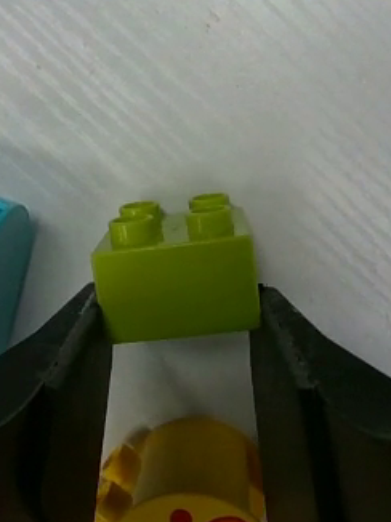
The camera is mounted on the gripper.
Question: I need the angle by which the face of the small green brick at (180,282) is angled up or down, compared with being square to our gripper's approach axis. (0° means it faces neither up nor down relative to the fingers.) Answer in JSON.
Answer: {"direction": "up", "degrees": 34}

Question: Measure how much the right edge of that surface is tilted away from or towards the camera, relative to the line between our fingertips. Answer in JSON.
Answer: {"direction": "towards", "degrees": 1}

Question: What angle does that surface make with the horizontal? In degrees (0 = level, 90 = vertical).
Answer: 5 degrees.

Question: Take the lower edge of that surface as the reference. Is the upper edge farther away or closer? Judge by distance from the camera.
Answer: Closer.

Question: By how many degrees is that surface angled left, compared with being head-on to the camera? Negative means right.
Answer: 2

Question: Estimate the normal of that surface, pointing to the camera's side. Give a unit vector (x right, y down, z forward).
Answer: [-0.01, 0.33, -0.94]

